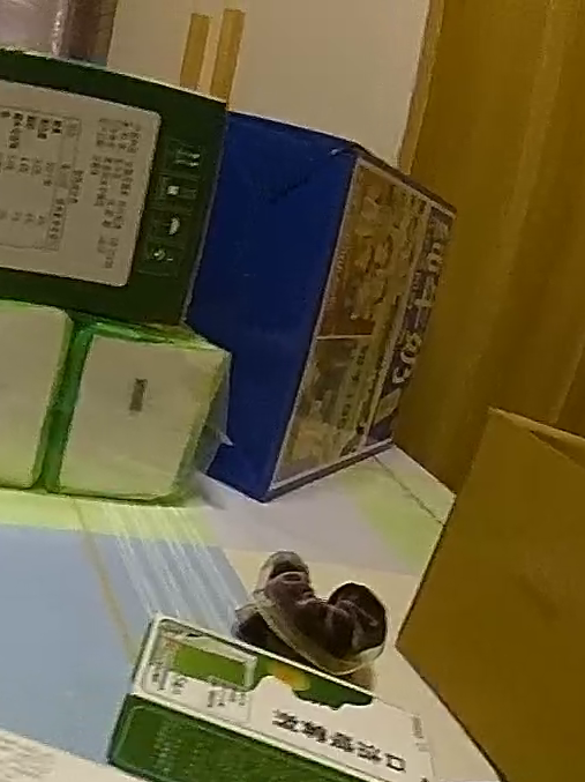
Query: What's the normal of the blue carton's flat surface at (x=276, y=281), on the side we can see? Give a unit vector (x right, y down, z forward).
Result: (-0.31, 0.11, -0.94)
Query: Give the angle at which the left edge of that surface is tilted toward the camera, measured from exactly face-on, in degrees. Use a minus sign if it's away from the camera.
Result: -19
